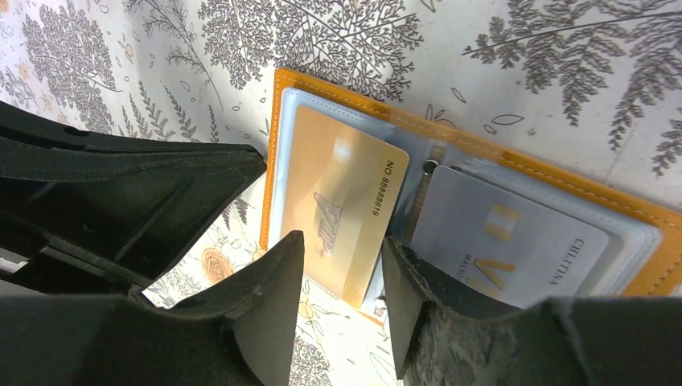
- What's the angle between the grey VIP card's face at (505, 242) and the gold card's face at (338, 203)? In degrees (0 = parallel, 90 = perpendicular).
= 6 degrees
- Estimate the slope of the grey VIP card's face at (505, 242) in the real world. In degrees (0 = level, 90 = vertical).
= 6 degrees
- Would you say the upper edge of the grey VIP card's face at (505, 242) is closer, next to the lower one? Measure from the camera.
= yes
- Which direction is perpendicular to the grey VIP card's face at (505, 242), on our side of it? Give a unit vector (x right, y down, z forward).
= x=-0.51, y=0.26, z=-0.82
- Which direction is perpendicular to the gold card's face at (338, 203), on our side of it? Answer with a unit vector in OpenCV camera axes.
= x=-0.58, y=0.28, z=-0.76
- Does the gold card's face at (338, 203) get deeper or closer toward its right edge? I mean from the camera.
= closer
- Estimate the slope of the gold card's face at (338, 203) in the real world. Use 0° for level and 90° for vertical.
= 2 degrees
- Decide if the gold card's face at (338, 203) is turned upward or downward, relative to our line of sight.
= down
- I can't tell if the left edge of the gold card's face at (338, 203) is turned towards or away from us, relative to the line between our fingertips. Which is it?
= away
